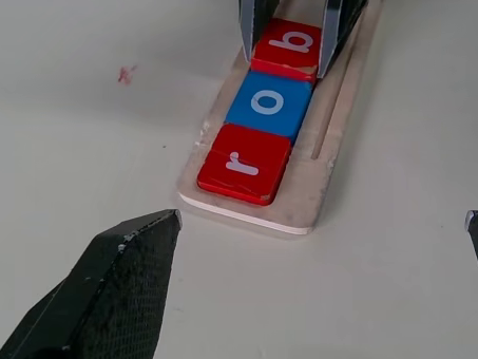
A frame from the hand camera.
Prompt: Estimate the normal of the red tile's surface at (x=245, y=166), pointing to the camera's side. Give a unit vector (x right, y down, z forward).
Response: (-0.10, -0.46, -0.88)

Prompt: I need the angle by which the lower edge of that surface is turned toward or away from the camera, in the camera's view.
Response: toward the camera by 29 deg

